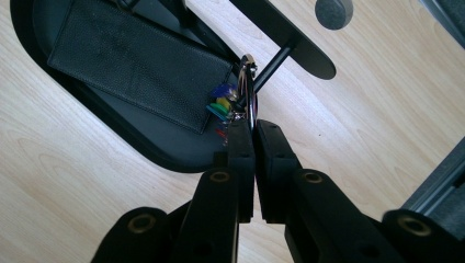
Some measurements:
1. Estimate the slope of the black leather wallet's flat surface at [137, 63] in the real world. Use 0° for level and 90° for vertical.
2 degrees
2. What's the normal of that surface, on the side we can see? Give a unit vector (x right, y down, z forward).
[0.07, 0.11, -0.99]
